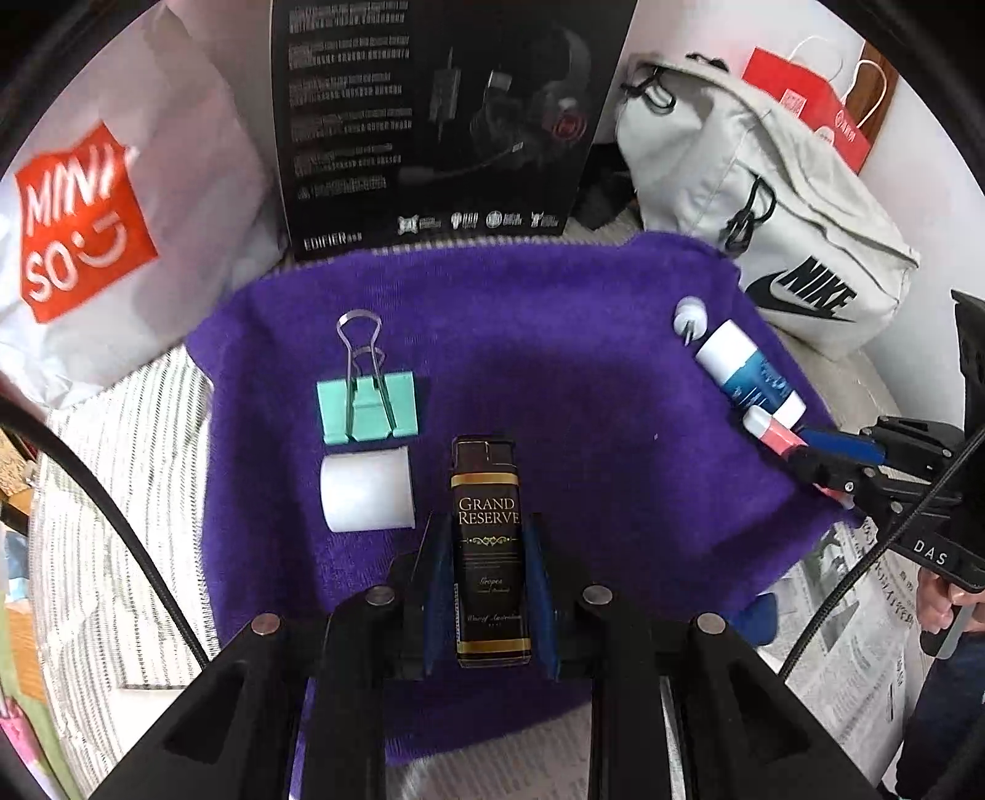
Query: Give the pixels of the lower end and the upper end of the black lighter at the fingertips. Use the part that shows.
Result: <496, 667> and <483, 434>
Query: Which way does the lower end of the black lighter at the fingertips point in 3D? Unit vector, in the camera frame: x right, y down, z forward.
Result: x=0.06, y=0.86, z=-0.51
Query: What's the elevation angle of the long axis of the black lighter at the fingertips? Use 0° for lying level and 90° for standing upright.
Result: 3°
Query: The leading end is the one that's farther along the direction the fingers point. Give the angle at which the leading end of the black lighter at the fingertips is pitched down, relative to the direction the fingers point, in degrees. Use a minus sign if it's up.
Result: -48
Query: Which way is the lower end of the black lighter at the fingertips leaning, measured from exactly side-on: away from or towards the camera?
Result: Towards
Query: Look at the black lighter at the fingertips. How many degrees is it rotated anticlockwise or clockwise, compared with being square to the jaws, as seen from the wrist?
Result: Anticlockwise by 4°
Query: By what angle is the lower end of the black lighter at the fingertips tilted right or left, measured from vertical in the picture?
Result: Right by 3°
